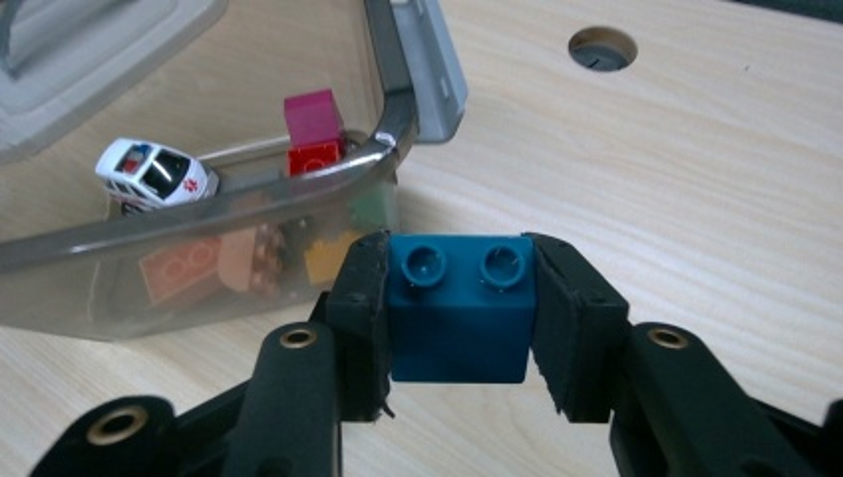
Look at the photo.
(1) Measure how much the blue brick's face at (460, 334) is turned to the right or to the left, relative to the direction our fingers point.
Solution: 2 degrees to the left.
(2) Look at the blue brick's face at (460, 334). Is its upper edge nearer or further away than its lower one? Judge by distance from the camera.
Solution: Nearer.
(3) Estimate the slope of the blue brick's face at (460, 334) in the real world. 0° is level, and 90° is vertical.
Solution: 52 degrees.
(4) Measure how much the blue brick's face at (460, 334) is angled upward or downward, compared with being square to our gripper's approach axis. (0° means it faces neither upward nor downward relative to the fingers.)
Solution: 8 degrees downward.
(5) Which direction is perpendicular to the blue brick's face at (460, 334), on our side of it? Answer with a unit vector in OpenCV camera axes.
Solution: [-0.04, 0.44, -0.90]
